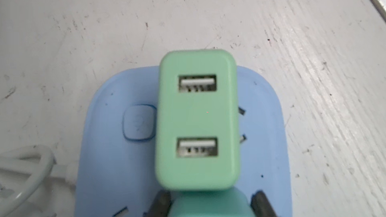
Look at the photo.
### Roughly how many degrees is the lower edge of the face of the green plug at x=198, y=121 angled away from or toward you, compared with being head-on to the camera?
2° toward

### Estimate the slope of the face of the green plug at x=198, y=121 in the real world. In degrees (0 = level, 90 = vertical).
1°

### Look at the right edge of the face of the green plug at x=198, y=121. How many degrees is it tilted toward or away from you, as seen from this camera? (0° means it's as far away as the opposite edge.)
5° toward

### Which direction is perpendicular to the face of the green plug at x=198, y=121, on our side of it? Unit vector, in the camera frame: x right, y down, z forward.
[-0.11, -0.08, -0.99]

